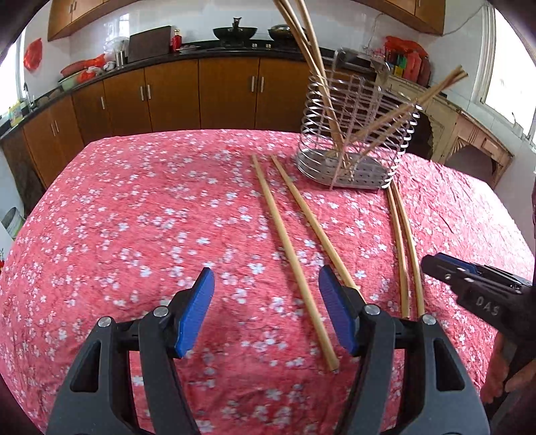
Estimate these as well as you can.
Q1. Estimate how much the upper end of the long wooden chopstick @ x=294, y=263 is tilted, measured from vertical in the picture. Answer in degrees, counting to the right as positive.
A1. -21

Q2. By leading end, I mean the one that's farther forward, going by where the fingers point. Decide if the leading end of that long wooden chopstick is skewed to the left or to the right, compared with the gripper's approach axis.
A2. Left.

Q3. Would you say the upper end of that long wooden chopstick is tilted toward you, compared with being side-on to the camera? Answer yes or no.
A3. No.

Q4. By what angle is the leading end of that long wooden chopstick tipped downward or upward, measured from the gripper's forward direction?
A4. Up by 33°.

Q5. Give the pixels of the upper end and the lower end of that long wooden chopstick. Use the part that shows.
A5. x=252, y=155 and x=334, y=369

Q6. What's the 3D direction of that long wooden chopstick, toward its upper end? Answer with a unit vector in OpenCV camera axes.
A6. x=-0.26, y=-0.72, z=0.64

